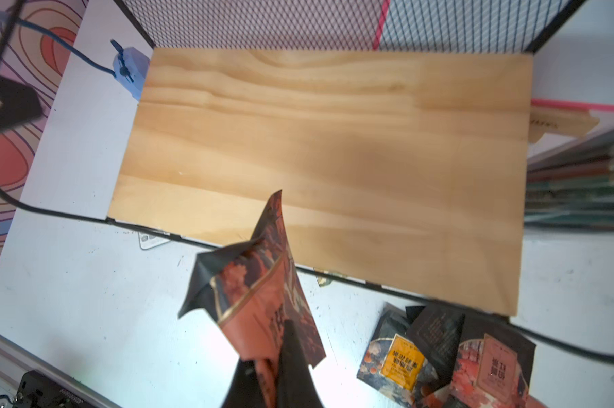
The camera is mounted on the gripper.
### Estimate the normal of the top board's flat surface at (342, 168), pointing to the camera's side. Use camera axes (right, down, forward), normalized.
x=-0.09, y=-0.19, z=-0.98

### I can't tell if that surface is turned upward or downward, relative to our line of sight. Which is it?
Upward.

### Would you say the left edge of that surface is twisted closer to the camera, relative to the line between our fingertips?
No.

